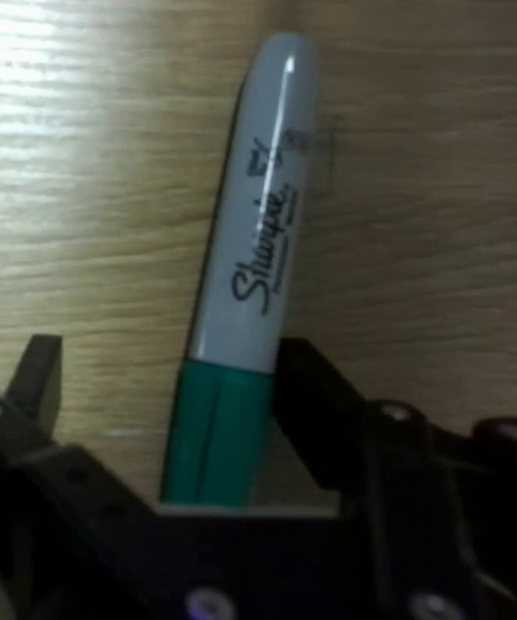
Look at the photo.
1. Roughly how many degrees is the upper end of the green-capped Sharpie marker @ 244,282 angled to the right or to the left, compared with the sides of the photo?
right by 10°
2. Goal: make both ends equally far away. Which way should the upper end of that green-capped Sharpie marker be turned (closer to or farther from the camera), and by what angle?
turn it closer to the camera by 4°
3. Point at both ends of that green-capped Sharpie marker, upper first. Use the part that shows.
287,33 and 205,514
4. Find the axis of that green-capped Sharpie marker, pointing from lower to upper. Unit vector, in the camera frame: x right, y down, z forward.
(0.16, -0.99, 0.03)
